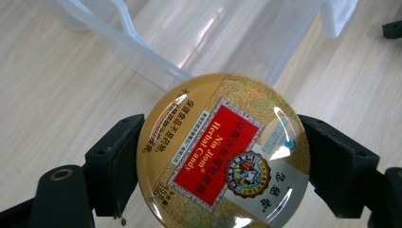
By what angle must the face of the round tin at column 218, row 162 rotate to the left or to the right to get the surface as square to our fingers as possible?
0 degrees
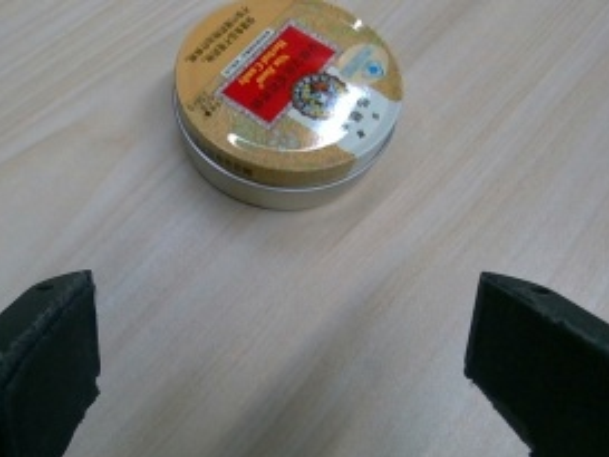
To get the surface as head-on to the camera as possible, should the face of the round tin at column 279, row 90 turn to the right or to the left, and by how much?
turn it 8 degrees to the left
